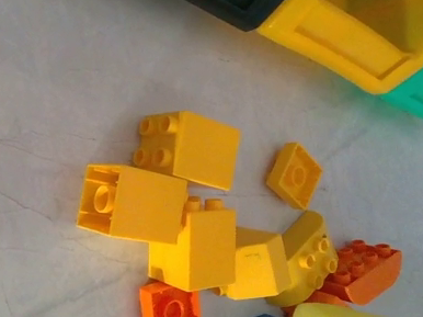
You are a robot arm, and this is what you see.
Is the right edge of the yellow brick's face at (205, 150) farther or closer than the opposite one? Farther
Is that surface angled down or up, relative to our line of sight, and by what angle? 0°
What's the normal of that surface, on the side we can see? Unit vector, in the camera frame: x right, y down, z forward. (0.70, 0.01, -0.71)
